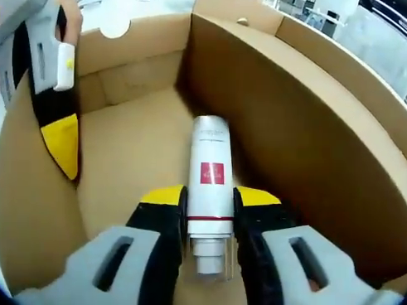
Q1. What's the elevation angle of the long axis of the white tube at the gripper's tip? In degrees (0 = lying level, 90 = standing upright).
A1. 1 degree

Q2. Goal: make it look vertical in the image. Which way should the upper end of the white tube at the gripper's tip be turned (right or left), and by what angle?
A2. turn it 1 degree left

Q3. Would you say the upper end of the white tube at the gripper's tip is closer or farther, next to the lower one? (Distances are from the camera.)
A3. farther

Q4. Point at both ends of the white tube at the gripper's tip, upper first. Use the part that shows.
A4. (210,116) and (209,274)

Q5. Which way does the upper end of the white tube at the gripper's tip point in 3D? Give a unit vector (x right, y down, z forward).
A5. (0.02, -0.87, 0.49)

